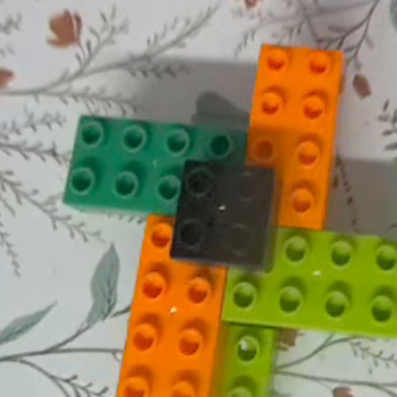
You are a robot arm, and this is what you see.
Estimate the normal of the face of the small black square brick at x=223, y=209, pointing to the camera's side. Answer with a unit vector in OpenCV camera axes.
(-0.17, -0.24, -0.96)

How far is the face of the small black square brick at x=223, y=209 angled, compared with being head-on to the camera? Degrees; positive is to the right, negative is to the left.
-9

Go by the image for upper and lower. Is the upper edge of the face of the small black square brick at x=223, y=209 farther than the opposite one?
Yep.

